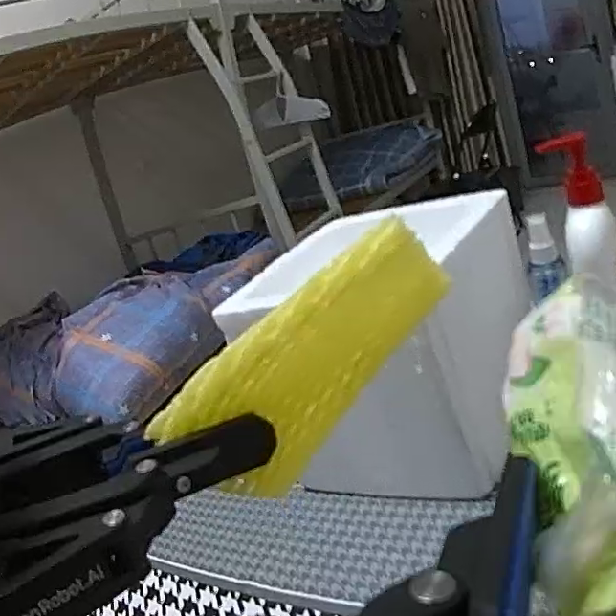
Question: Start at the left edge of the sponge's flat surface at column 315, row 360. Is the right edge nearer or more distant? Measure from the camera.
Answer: More distant.

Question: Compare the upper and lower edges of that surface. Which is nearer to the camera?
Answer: Upper.

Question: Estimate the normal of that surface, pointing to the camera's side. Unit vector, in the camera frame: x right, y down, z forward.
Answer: [0.18, 0.47, -0.86]

